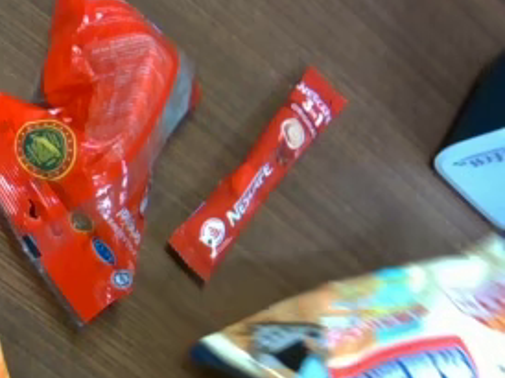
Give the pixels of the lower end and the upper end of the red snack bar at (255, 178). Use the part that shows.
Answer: (184, 265) and (335, 79)
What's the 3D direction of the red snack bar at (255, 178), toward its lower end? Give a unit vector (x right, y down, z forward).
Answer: (-0.46, 0.65, -0.61)
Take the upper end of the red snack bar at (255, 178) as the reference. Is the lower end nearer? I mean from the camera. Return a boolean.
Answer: true
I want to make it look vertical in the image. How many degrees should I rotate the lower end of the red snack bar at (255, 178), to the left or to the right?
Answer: turn it 39 deg right
